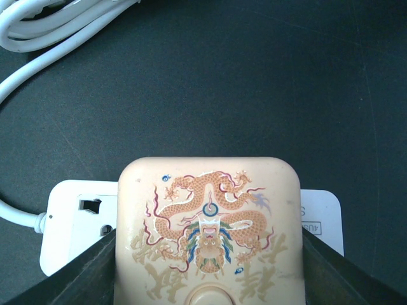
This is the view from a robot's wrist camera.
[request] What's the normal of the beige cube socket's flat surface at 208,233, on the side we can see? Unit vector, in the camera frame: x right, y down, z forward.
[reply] [0.05, -0.17, -0.98]
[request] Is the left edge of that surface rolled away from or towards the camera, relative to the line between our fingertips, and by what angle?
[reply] towards the camera by 4°
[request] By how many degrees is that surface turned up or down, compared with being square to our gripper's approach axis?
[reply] up by 35°
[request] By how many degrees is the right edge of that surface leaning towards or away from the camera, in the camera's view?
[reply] away from the camera by 4°
